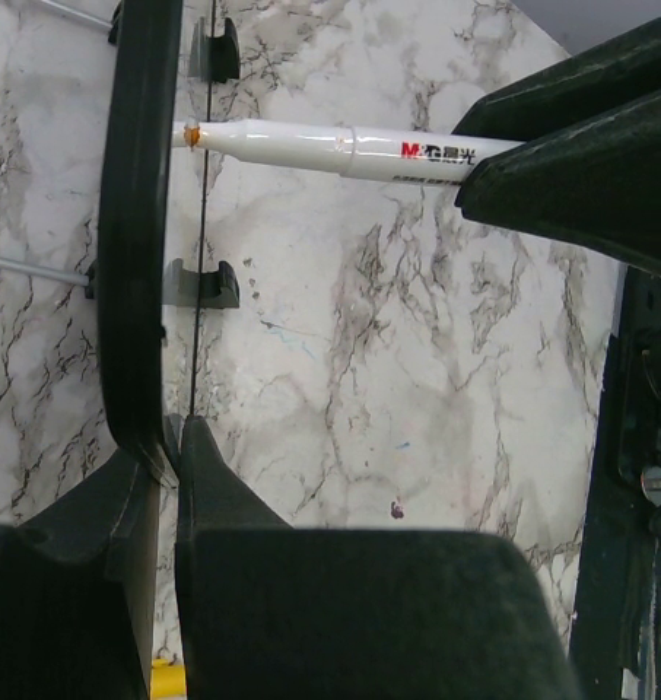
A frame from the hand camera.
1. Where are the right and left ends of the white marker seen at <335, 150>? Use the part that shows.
<513, 170> and <172, 133>
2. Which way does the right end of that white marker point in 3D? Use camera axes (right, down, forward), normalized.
(0.96, 0.09, 0.27)
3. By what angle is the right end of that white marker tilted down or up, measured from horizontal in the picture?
down by 6 degrees
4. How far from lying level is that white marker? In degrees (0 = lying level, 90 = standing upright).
19 degrees
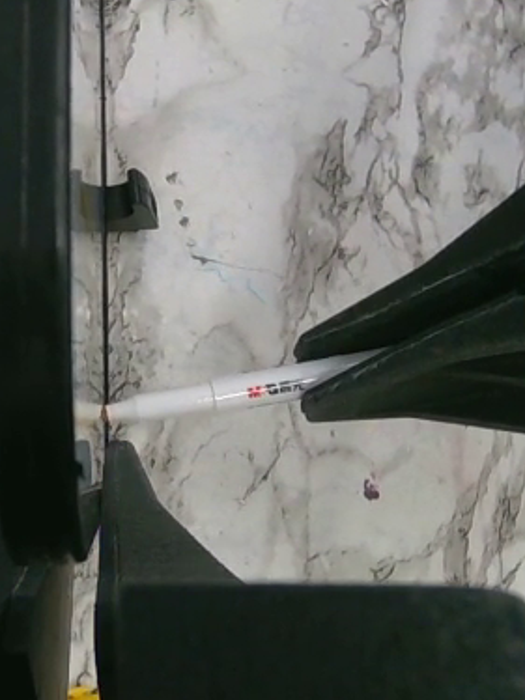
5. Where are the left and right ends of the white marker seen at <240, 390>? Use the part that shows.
<105, 418> and <382, 360>
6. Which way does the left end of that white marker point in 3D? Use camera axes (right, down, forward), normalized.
(-0.97, 0.21, -0.13)
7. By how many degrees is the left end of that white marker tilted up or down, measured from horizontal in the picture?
down by 12 degrees
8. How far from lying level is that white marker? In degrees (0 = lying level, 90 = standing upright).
28 degrees
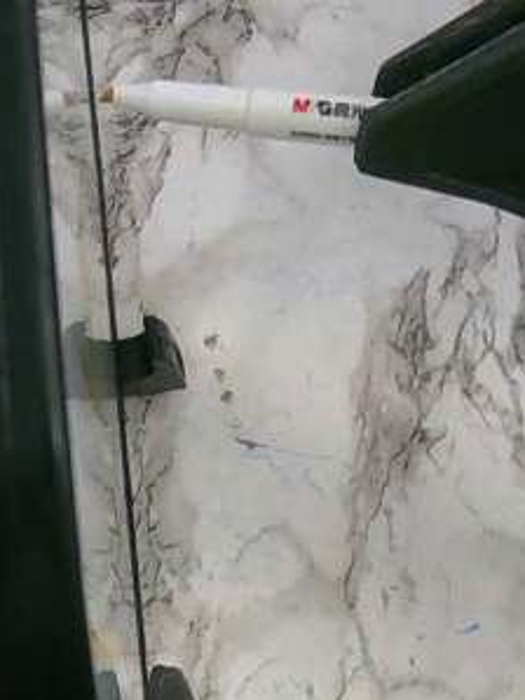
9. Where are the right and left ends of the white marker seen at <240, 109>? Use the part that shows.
<376, 125> and <104, 94>
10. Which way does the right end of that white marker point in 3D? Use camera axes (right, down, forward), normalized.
(0.99, 0.15, -0.07)
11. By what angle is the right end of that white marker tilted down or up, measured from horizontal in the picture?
down by 6 degrees
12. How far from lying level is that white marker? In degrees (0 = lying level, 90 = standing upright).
29 degrees
